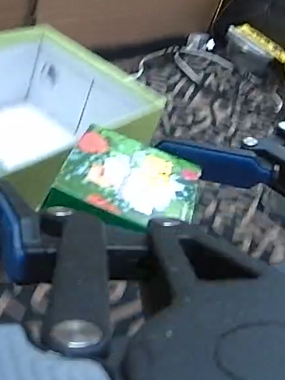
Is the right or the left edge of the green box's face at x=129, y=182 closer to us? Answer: left
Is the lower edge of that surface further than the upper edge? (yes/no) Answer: no
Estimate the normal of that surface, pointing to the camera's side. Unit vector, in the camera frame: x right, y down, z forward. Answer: [0.28, -0.64, -0.71]
